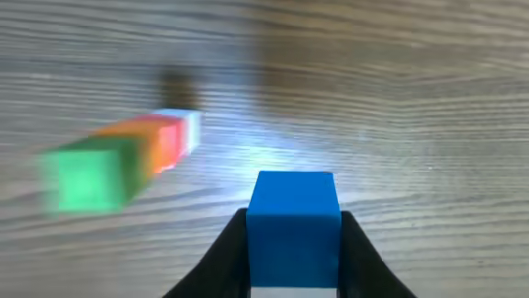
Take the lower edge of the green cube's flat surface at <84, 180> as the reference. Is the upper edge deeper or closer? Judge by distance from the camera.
Closer.
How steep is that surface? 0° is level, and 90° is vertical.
5°.
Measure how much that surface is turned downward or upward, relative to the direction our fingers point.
25° up.
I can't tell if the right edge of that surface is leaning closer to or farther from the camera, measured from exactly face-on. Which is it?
Closer.
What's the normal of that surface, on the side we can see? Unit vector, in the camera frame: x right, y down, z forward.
(-0.10, 0.21, -0.97)
